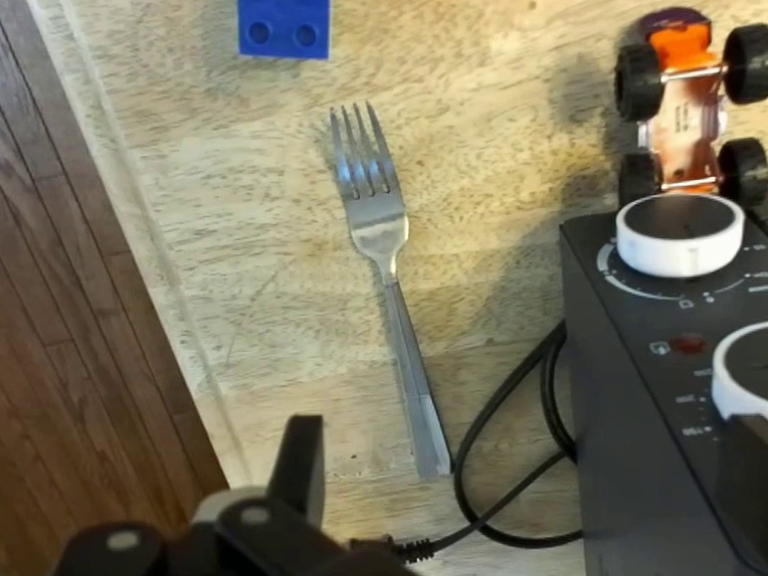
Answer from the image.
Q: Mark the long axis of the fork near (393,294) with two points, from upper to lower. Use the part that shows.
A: (348,104) and (437,476)
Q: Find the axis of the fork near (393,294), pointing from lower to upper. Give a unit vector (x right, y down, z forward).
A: (-0.22, -0.89, -0.39)
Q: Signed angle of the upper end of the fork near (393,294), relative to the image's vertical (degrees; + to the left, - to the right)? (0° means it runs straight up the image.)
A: 14
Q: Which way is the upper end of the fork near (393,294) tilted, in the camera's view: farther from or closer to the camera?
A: closer to the camera
